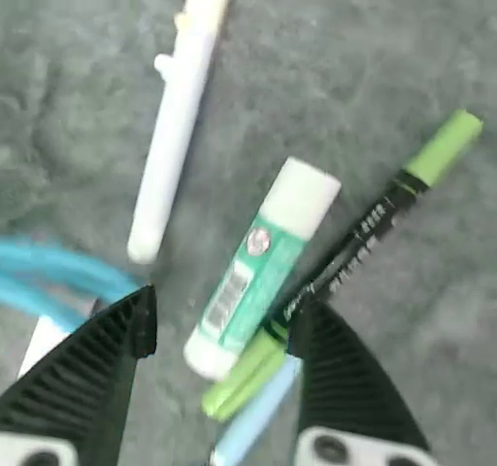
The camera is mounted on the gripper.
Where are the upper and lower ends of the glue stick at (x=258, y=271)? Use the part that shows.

(x=315, y=168) and (x=201, y=375)

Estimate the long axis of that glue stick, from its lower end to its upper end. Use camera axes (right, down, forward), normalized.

(0.46, -0.87, -0.17)

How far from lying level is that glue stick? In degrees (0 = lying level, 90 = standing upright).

1 degree

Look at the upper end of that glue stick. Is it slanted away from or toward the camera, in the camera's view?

toward

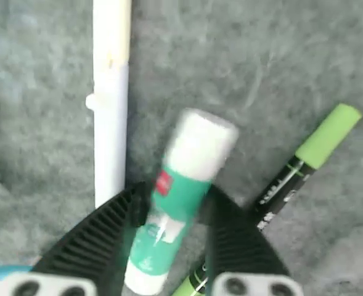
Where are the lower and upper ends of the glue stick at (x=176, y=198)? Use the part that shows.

(x=137, y=293) and (x=211, y=114)

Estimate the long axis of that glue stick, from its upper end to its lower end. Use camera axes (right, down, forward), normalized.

(-0.35, 0.88, 0.31)

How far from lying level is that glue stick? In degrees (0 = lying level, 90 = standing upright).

0 degrees

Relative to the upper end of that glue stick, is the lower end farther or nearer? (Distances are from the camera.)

farther

